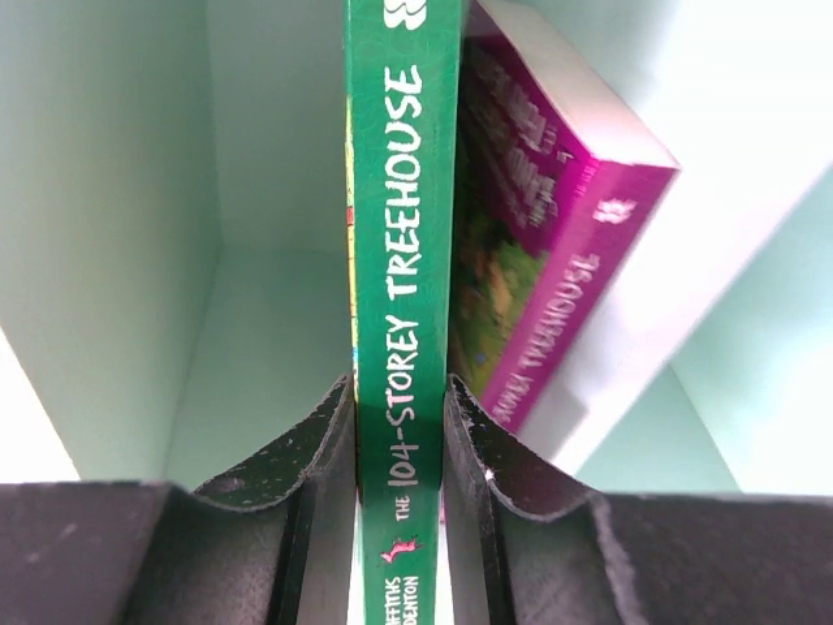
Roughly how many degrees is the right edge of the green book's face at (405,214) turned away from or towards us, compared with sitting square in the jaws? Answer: away from us by 6°
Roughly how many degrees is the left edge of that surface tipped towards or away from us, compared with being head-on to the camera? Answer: towards us by 5°
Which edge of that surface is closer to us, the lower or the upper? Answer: the upper edge
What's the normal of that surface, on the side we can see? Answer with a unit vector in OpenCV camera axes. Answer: x=0.11, y=0.37, z=-0.92
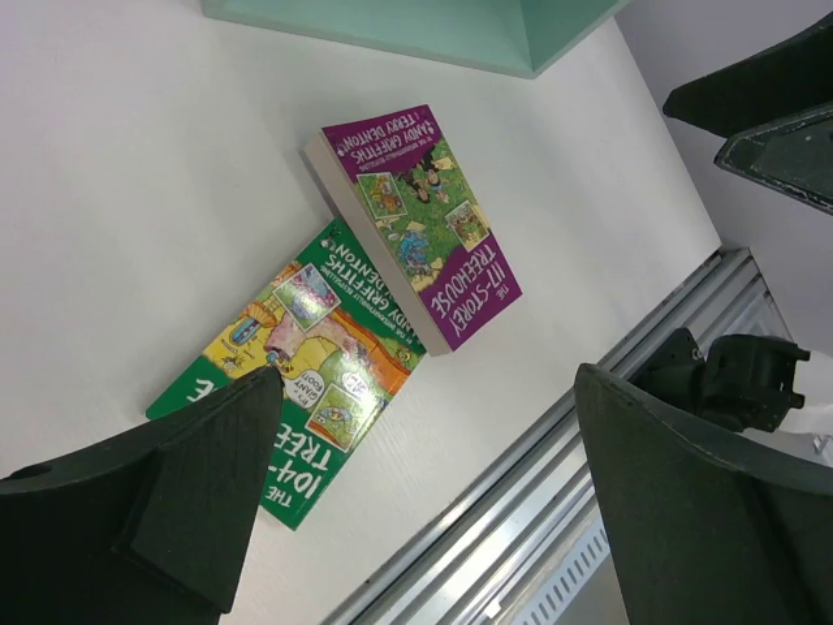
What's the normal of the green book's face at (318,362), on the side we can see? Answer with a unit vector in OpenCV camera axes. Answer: x=0.48, y=-0.15, z=-0.87
